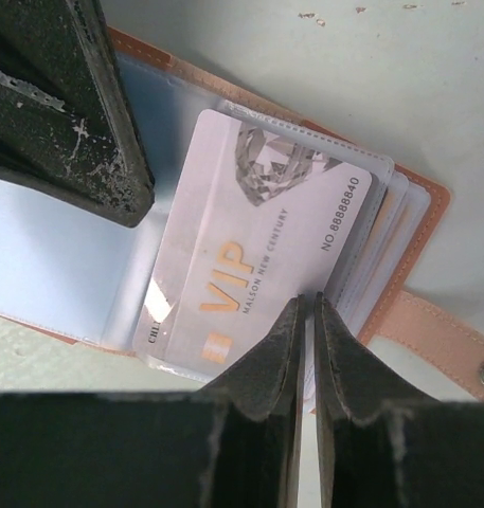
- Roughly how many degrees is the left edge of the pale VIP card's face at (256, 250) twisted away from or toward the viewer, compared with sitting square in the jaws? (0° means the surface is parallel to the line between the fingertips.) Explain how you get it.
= Normal (right, down, forward): (-0.14, 0.31, -0.94)
Line between the fingertips: (0.99, 0.00, -0.15)
Result: 0°
